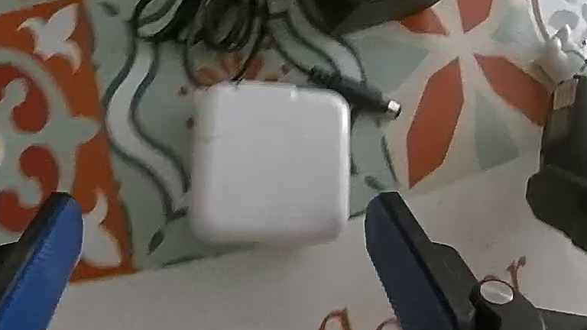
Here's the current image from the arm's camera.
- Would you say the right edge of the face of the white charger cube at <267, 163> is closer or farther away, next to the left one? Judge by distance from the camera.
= farther away
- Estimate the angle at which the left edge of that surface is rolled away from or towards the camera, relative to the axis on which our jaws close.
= towards by 5 deg
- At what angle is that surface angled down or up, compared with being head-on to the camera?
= up by 6 deg
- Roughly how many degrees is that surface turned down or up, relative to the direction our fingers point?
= up by 32 deg
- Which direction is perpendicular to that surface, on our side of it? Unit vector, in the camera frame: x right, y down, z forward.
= x=0.25, y=-0.10, z=-0.96
